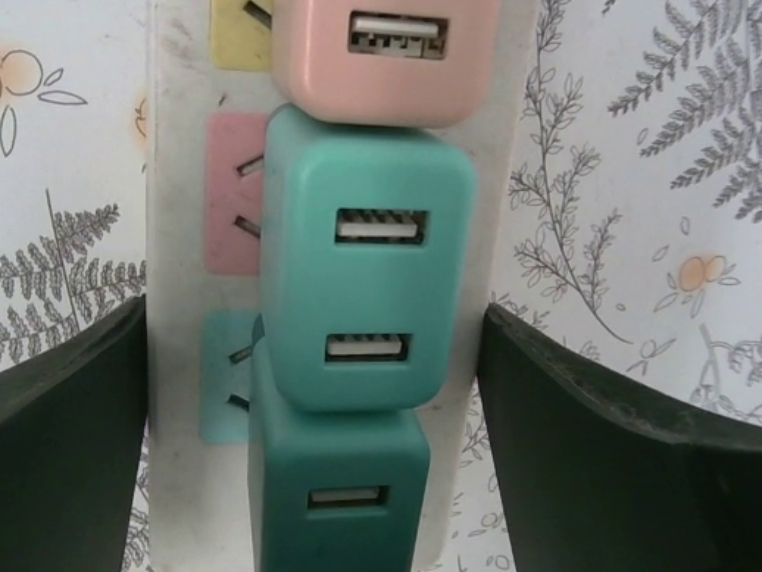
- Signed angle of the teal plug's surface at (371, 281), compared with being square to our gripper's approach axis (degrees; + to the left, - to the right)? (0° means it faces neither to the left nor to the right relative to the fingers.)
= -10
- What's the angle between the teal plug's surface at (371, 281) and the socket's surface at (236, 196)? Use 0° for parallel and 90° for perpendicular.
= 4 degrees
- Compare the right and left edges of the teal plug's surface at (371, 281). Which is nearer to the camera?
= left
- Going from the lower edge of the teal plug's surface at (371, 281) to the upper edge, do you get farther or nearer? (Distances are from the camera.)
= nearer
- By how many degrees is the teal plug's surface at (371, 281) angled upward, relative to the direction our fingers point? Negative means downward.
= 35
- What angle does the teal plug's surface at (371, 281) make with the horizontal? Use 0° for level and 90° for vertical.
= 8 degrees
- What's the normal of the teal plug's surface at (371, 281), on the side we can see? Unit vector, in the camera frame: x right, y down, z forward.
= (0.23, 0.33, -0.92)
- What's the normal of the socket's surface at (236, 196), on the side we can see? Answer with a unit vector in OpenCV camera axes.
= (0.16, 0.37, -0.91)
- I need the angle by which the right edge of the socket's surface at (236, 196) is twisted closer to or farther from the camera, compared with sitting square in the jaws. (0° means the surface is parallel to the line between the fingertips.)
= 5 degrees farther
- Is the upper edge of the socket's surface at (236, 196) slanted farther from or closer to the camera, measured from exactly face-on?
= closer
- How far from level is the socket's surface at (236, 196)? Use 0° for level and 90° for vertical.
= 11 degrees
